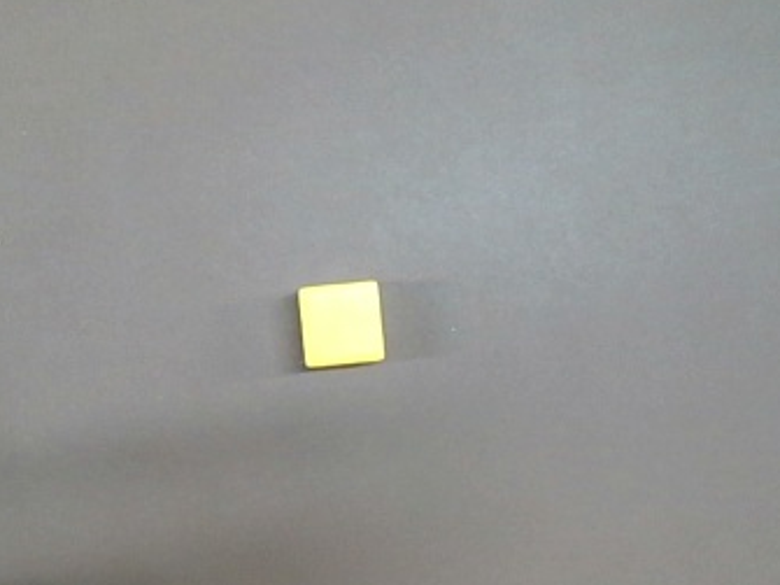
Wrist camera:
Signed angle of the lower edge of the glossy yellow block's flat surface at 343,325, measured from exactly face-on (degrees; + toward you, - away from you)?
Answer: 3
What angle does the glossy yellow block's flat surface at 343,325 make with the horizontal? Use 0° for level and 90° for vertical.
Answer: 5 deg
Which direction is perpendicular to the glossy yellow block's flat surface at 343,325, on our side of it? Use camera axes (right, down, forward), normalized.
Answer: x=0.04, y=-0.09, z=-1.00
